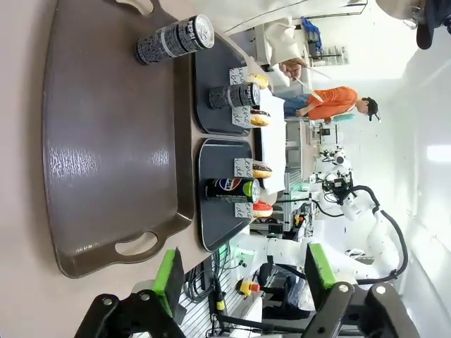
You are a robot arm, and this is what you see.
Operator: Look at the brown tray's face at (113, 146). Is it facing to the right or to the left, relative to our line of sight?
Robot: Right.
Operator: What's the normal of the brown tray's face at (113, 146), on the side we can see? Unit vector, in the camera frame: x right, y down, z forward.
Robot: x=0.91, y=-0.01, z=-0.42
